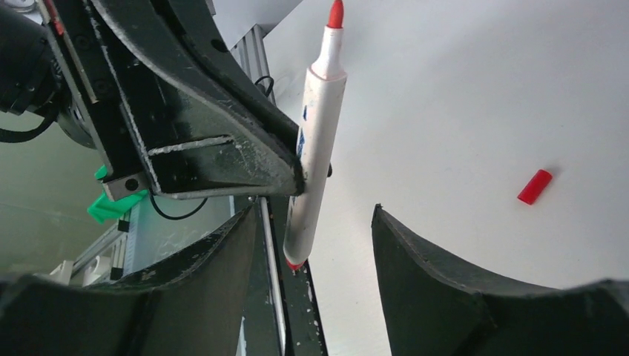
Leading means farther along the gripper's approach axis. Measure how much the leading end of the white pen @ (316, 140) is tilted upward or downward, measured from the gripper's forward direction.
up by 73°
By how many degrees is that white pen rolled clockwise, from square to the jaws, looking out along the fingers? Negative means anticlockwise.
8
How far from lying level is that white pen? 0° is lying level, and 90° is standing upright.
36°
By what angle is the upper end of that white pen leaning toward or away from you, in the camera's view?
toward by 32°
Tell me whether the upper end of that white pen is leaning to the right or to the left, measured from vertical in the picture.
right
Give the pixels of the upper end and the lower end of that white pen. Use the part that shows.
(339, 0) and (295, 269)
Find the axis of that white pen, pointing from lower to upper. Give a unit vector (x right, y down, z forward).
[0.14, -0.82, -0.55]
